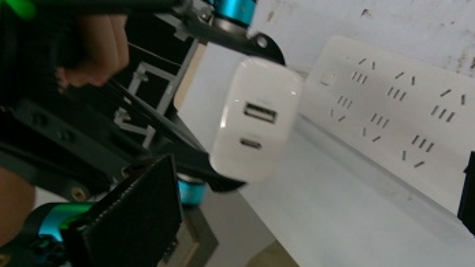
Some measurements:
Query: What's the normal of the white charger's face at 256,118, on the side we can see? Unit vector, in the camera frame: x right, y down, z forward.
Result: (-0.03, 0.20, -0.98)
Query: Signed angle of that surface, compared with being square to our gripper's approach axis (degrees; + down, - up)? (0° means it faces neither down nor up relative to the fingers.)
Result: 0
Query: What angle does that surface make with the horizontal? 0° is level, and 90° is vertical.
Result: 57 degrees
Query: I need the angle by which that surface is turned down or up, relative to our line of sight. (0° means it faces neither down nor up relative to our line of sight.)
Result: 9 degrees down
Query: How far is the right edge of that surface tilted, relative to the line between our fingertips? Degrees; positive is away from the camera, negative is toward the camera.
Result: 8
